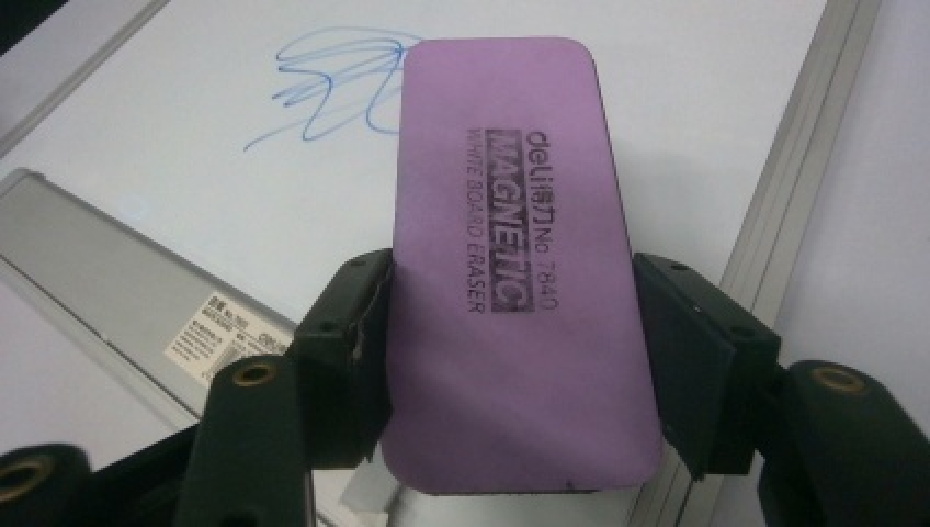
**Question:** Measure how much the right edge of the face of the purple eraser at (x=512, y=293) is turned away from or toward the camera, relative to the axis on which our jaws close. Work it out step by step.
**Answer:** Normal (right, down, forward): (-0.04, -0.37, -0.93)
Line between the fingertips: (1.00, 0.01, 0.01)
Result: 3 degrees toward

